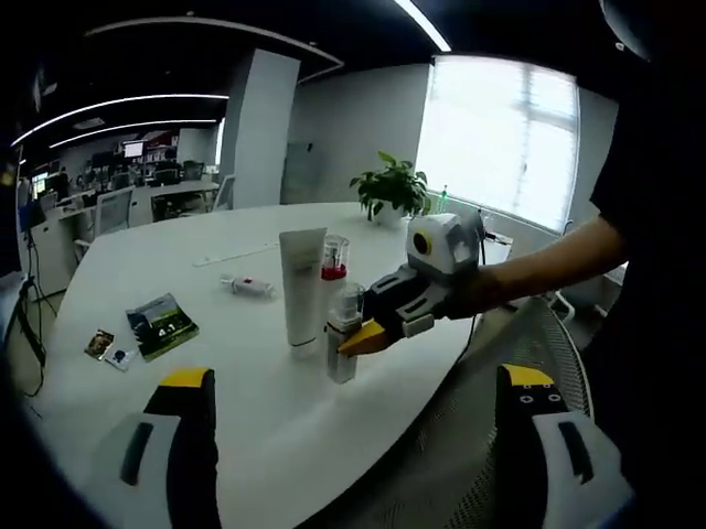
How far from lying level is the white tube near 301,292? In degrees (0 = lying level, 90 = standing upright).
87°.
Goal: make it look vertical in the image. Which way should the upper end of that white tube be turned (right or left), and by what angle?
0°.
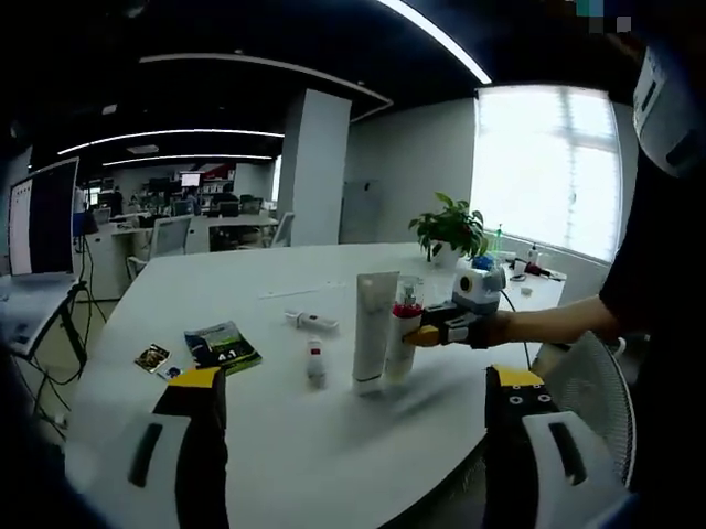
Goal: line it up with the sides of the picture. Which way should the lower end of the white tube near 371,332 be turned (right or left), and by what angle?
Turn it right by 8°.
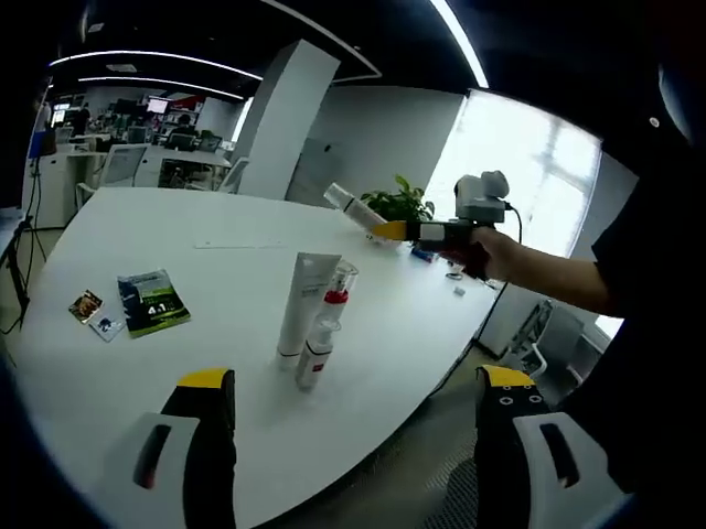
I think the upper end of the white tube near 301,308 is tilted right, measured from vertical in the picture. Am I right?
Yep.
